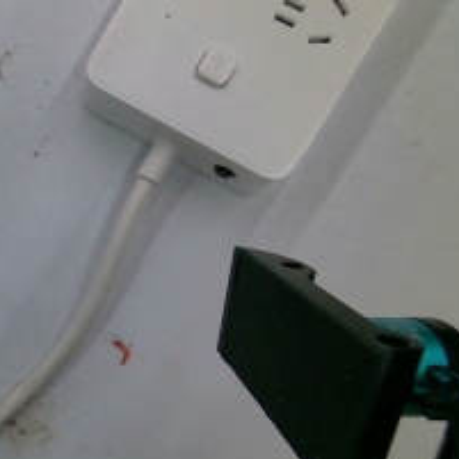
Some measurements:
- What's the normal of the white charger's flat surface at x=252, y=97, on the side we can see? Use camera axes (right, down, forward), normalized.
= (0.31, -0.11, -0.95)
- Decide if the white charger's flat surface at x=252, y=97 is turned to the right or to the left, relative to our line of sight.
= to the right
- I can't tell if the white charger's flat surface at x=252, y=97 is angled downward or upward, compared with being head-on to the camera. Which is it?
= upward
